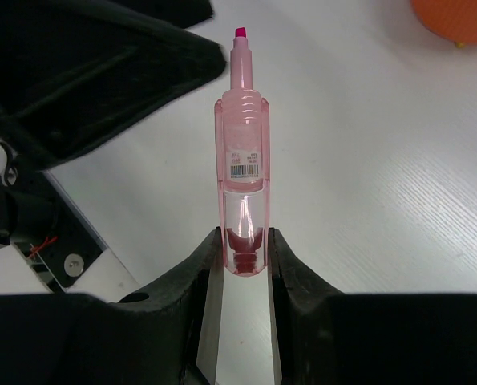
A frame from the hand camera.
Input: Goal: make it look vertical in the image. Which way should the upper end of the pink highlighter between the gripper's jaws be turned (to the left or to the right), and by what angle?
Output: Turn it right by 1 degree.
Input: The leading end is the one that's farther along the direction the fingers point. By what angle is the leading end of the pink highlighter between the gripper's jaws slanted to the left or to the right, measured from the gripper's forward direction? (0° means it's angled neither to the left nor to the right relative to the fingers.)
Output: Left by 1 degree.
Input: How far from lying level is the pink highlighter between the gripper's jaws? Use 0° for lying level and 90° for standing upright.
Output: 2 degrees.
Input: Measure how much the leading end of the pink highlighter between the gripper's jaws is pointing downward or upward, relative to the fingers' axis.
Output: Up by 35 degrees.
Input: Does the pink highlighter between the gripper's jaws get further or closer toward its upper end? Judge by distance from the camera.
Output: Further.
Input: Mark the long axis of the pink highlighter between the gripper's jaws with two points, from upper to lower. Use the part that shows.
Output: <239, 28> and <246, 276>
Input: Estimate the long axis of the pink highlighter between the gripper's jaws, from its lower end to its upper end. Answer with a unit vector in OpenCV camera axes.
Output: (-0.02, -1.00, 0.10)
